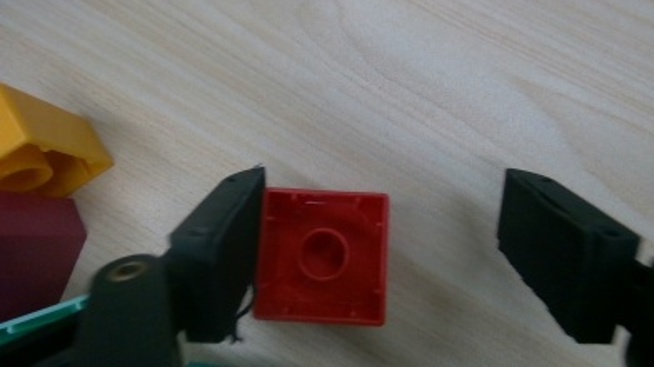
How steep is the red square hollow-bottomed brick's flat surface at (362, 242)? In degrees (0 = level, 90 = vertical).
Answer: 2 degrees
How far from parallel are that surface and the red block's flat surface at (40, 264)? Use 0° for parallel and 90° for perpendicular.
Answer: 84 degrees
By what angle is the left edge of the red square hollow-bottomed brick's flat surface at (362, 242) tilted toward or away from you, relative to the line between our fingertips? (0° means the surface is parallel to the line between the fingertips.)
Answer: 2 degrees away from me
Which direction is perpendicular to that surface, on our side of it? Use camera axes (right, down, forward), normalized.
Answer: [-0.11, -0.15, -0.98]
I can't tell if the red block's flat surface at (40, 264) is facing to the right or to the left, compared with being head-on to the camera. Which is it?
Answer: to the right
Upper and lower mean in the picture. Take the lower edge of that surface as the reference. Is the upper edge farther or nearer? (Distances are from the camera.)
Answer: nearer
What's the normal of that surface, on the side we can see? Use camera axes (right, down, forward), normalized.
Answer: [0.96, 0.27, -0.04]
